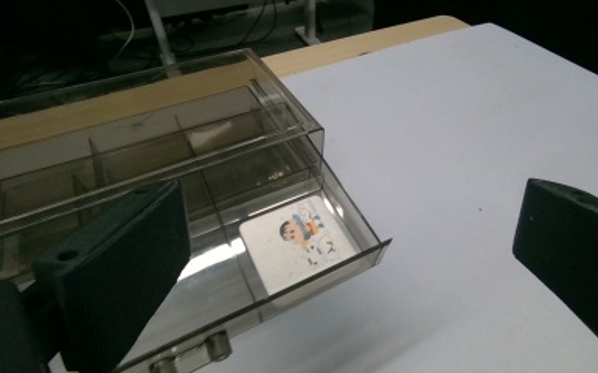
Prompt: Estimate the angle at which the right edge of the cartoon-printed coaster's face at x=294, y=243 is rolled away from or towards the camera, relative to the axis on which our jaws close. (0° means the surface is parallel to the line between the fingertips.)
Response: 4° away.

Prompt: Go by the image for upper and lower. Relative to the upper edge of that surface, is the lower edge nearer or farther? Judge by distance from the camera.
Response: Nearer.

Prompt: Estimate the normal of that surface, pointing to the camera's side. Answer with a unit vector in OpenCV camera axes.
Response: (0.00, -0.60, -0.80)

